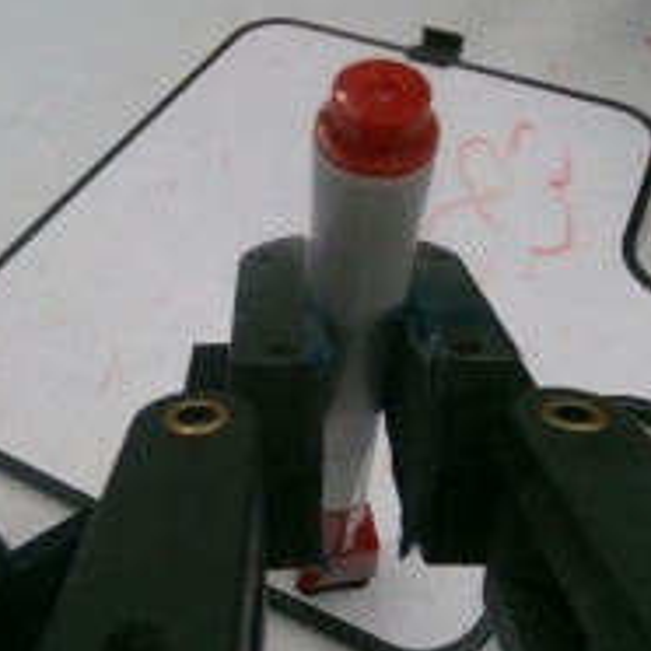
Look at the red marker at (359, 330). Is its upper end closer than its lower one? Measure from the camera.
Yes.
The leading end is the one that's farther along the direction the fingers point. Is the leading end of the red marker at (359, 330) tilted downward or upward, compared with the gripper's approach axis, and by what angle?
Downward by 63°.
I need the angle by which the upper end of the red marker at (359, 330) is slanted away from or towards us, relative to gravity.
Away from us by 8°.
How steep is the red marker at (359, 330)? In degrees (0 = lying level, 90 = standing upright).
82°.
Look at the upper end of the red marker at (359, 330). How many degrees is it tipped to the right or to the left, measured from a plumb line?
To the left by 1°.
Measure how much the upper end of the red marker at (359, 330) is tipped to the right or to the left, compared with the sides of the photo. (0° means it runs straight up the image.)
To the right by 3°.
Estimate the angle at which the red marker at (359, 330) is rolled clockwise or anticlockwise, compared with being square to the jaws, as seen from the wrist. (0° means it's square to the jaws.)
0°.
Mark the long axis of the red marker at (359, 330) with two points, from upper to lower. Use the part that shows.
(375, 60) and (344, 593)
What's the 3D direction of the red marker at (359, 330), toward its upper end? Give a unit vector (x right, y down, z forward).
(0.01, -0.74, -0.67)
